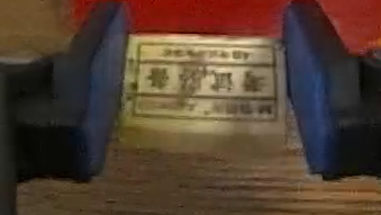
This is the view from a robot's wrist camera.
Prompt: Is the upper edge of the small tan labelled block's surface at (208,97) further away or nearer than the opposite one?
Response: further away

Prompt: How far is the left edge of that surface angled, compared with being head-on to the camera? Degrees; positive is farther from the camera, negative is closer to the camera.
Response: 0

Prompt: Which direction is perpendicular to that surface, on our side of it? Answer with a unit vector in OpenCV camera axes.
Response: (-0.02, -0.39, -0.92)

